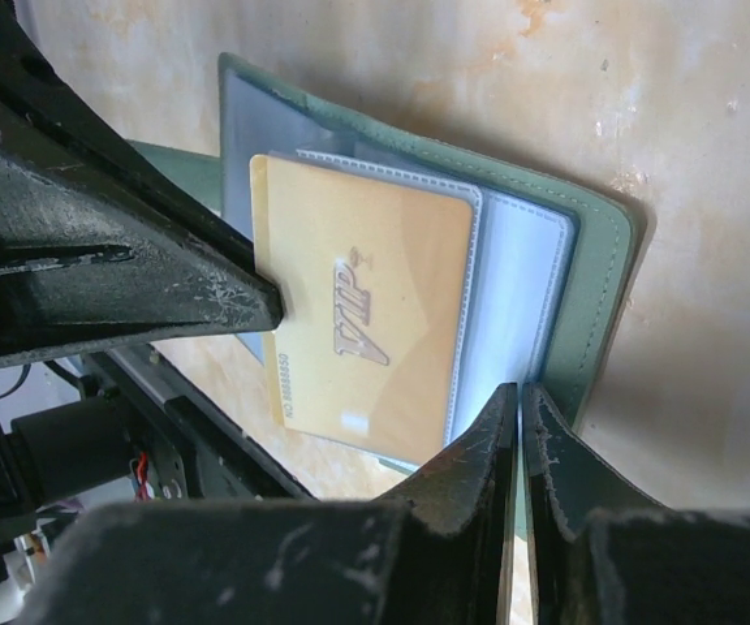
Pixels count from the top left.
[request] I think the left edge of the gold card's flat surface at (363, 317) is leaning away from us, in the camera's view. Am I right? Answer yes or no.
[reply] Yes.
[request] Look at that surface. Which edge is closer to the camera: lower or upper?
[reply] Upper.
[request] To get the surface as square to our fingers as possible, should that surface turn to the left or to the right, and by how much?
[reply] Turn it 9 degrees right.
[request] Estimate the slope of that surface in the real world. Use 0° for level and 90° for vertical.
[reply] 32 degrees.
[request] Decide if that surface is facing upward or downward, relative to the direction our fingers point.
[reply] Up.
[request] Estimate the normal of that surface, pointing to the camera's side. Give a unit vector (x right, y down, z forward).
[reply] [-0.37, 0.44, -0.82]
